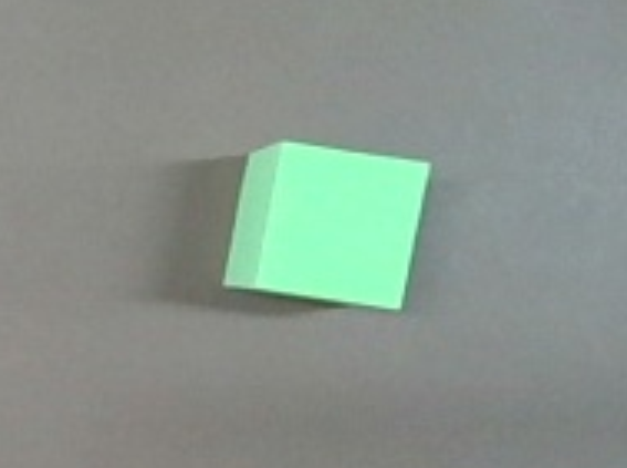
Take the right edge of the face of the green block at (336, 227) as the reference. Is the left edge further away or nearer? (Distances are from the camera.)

Nearer

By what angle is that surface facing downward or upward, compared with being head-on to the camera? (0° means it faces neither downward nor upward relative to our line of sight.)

Up by 2 degrees

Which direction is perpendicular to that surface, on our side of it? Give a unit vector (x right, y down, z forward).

(0.27, -0.03, -0.96)

